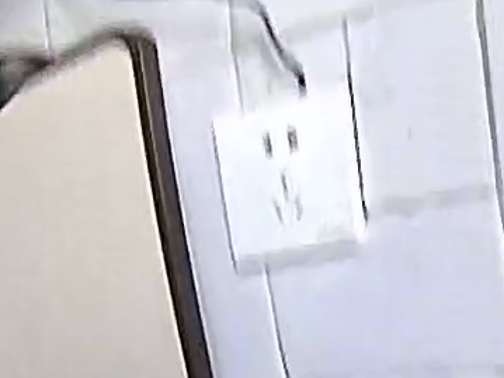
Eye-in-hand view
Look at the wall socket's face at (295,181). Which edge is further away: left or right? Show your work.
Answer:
Normal (right, down, forward): (-0.64, 0.12, -0.76)
Result: left
